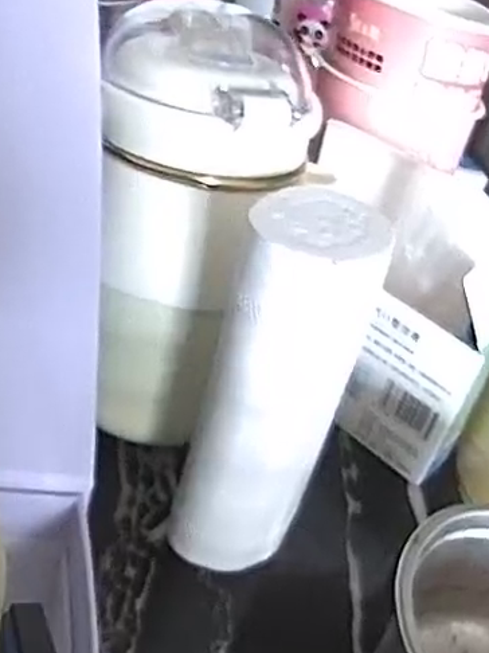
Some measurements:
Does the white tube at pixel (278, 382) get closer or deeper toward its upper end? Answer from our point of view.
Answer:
Closer
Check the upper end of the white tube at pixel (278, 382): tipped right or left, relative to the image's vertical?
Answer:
Right
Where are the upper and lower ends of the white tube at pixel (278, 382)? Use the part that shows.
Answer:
(330, 189) and (214, 572)
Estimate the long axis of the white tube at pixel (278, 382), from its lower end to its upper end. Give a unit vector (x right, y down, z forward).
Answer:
[0.21, -0.82, -0.53]
